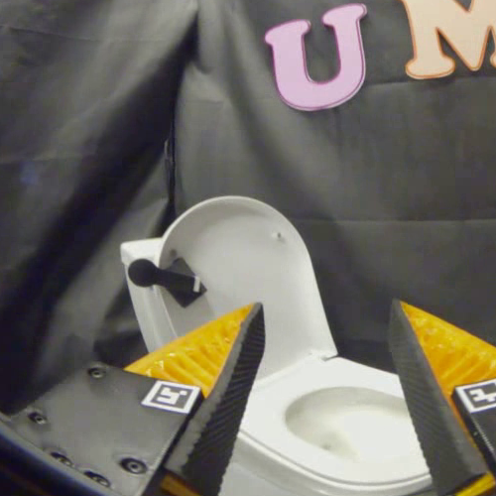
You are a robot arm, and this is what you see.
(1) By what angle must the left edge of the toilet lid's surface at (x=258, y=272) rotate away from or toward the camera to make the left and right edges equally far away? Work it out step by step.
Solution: Normal (right, down, forward): x=0.60, y=-0.02, z=-0.80
Result: Turn it away from the camera by 39 degrees.
